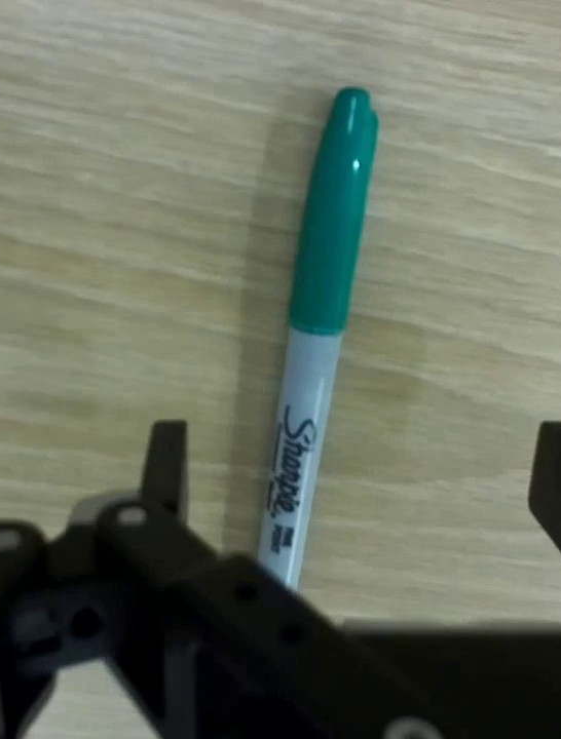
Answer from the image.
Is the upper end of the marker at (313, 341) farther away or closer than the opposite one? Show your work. Ends: upper (353, 88); lower (276, 584)
Axis, lower to upper (right, down, forward): (0.13, -0.94, -0.30)
Result: Closer.
